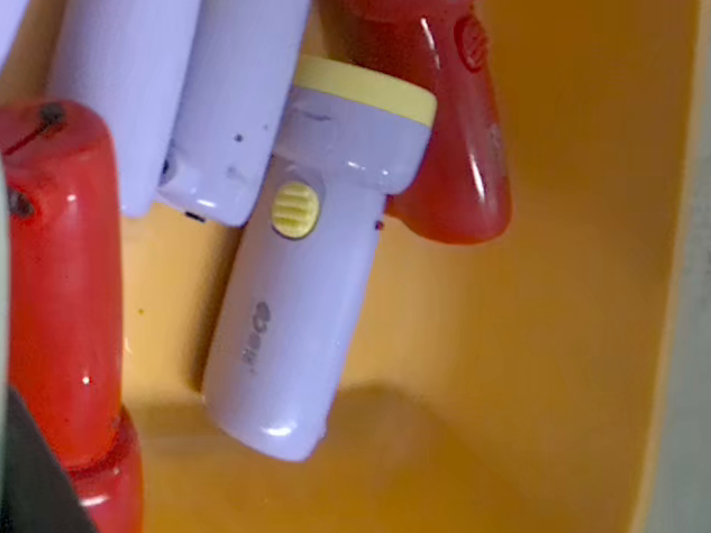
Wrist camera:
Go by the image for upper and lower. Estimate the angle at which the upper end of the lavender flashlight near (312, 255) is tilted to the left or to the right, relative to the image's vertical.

right by 17 deg

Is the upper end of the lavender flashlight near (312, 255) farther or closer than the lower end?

closer

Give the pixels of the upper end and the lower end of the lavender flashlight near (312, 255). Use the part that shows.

(368, 69) and (253, 448)

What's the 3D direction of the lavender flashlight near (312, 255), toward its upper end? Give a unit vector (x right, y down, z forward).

(0.33, -0.93, -0.18)

